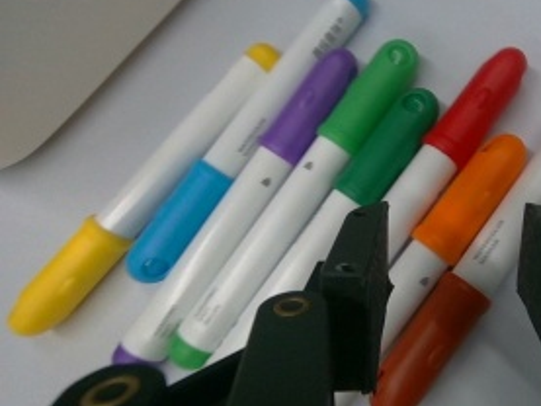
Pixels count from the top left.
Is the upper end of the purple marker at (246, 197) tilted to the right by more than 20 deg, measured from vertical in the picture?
yep
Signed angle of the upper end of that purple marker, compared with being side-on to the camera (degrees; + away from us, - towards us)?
-4
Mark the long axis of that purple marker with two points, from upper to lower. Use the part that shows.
(350, 53) and (124, 366)
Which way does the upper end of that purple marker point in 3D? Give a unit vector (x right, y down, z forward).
x=0.56, y=-0.83, z=-0.04
